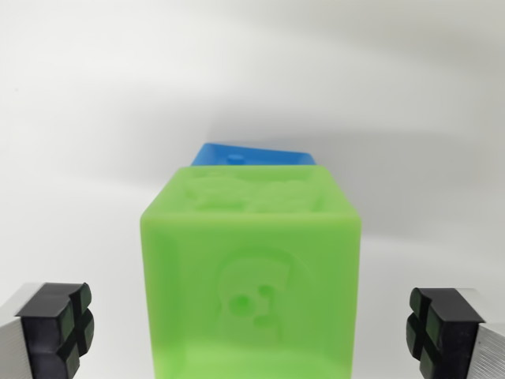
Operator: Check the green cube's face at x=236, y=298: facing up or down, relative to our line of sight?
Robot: down
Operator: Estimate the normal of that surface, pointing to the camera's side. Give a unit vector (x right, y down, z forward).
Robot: x=0.01, y=0.29, z=-0.96
